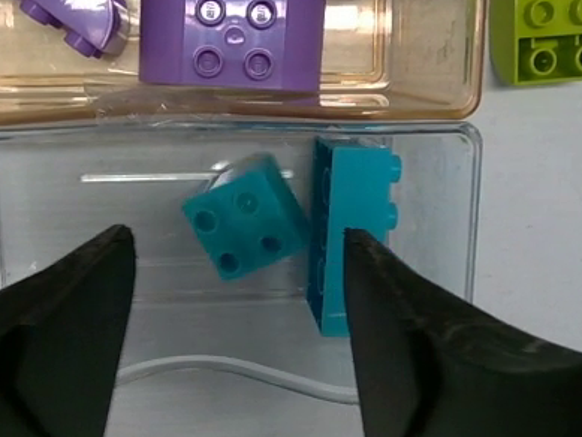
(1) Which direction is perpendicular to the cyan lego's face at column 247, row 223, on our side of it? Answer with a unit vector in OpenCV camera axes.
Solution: [-0.04, 0.23, -0.97]
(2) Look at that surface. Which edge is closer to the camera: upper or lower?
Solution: upper
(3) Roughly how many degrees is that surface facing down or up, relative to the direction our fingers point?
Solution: up by 42°
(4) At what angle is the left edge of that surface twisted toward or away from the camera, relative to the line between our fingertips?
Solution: away by 5°
